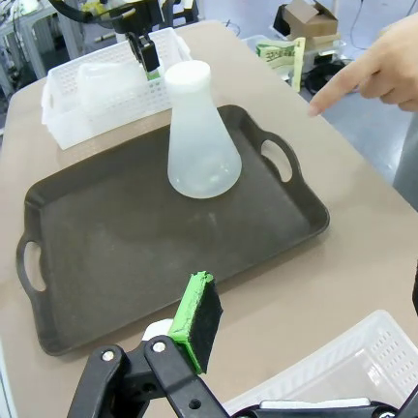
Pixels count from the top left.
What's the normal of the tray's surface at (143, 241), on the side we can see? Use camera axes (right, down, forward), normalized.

(-0.16, -0.60, -0.78)

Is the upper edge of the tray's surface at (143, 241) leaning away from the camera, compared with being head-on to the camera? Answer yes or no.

Yes.

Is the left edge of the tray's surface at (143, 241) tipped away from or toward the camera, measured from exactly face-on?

Away from the camera.

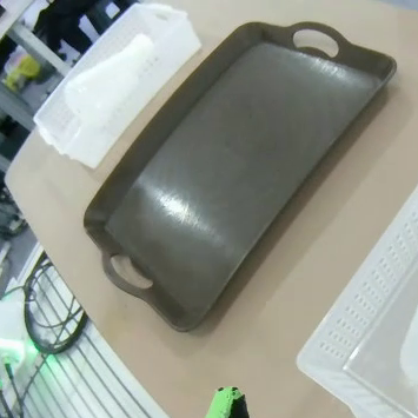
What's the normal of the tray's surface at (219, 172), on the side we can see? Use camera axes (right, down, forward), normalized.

(-0.53, -0.43, -0.73)

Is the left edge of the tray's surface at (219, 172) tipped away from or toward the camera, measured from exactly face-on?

Away from the camera.

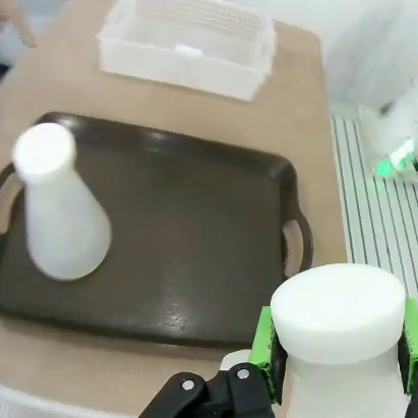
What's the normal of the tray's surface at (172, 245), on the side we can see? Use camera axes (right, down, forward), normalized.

(0.17, -0.51, -0.85)

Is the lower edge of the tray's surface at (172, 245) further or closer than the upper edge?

Closer.

